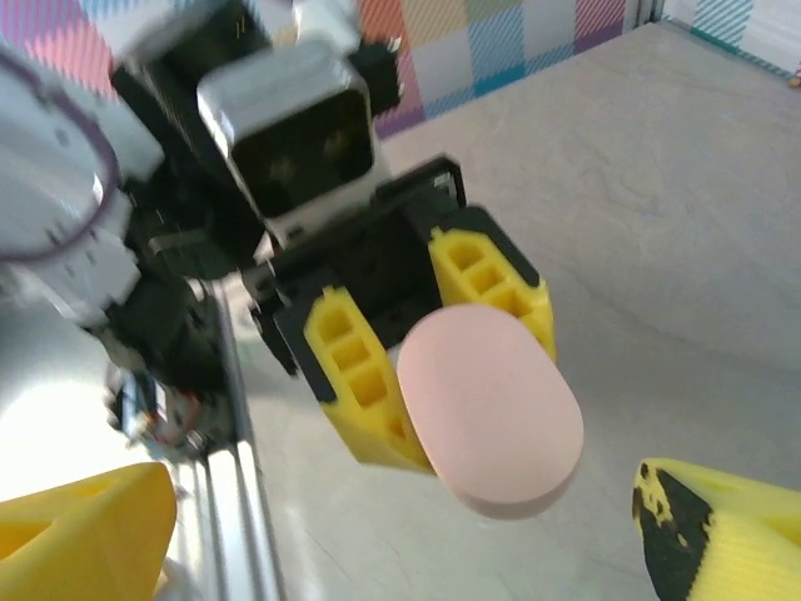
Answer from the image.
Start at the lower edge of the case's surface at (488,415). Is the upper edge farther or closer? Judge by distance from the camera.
Farther
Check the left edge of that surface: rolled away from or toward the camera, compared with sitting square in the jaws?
Away
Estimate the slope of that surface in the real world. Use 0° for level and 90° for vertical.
6 degrees
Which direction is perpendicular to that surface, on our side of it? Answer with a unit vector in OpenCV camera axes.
(-0.15, -0.53, -0.83)
